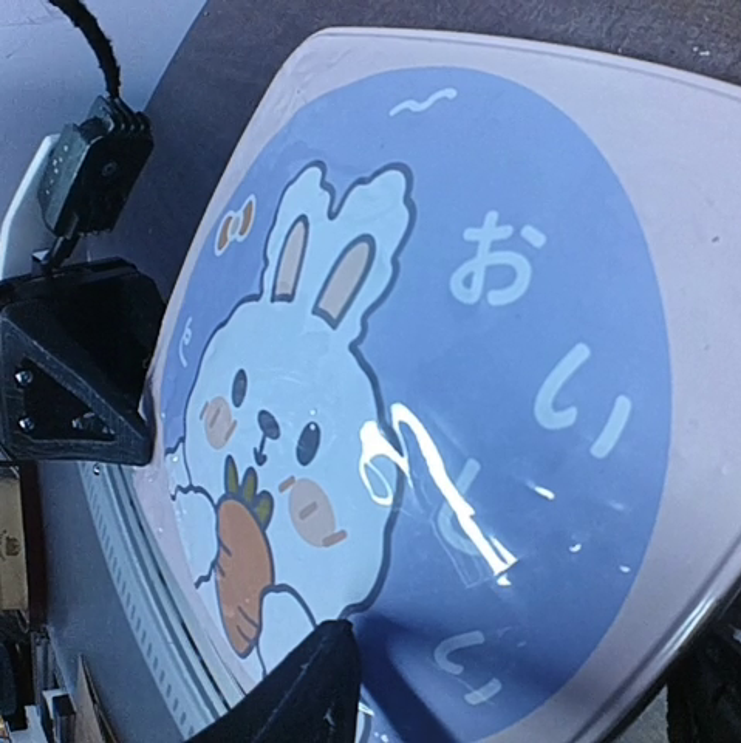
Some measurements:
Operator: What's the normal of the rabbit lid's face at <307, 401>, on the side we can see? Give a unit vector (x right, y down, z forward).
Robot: x=-0.72, y=-0.11, z=-0.69
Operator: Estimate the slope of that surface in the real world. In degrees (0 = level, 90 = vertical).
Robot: 2°
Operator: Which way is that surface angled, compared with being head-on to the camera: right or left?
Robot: Left
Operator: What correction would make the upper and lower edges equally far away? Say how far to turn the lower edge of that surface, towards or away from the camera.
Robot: Turn it away from the camera by 6°
